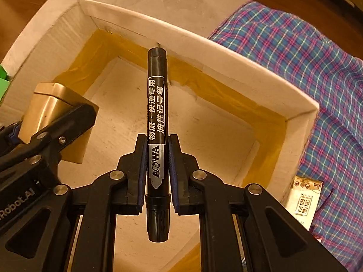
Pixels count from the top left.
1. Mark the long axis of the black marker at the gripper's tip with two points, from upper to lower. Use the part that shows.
column 157, row 47 and column 158, row 242
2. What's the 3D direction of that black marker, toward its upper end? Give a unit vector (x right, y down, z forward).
x=-0.02, y=-1.00, z=0.00
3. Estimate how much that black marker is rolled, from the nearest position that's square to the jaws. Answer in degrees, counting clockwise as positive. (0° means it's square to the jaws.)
0
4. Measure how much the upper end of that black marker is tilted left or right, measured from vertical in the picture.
0°
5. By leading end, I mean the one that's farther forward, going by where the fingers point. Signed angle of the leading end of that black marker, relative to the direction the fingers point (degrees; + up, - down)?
61
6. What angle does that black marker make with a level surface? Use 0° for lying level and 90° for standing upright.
6°
